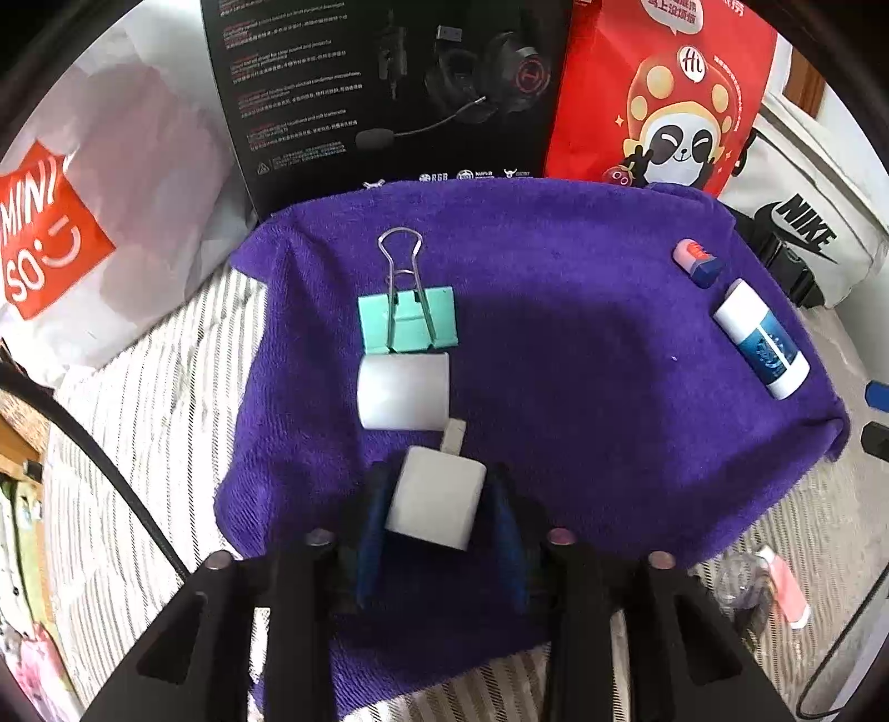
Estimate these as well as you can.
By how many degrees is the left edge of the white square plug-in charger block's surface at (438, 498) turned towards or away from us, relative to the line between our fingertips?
towards by 2°
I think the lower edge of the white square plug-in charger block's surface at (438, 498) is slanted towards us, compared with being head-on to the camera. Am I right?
yes
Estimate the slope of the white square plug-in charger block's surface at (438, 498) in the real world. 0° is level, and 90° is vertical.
4°
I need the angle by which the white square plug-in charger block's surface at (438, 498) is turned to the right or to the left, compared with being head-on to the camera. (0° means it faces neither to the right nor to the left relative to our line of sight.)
right by 3°
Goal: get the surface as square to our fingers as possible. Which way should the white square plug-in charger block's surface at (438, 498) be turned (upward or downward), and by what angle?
turn it down by 44°
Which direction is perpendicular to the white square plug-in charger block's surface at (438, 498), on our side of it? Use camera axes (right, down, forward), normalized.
[0.07, -0.54, -0.84]
